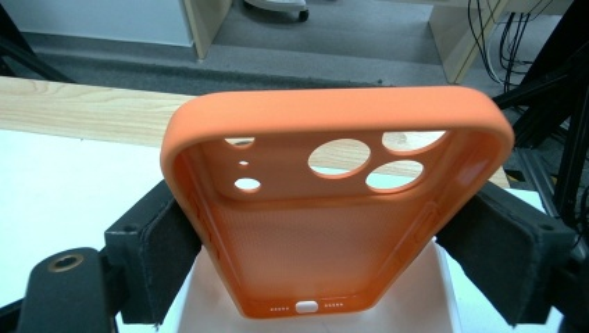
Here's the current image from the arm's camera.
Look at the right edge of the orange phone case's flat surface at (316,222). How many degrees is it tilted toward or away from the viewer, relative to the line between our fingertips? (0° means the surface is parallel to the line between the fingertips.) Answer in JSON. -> {"direction": "away", "degrees": 3}
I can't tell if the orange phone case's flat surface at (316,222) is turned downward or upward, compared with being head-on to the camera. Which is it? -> Down
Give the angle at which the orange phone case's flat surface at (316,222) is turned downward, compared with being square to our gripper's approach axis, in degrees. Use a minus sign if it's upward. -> 30
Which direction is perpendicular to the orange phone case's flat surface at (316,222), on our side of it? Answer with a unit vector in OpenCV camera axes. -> (0.05, 0.74, -0.67)
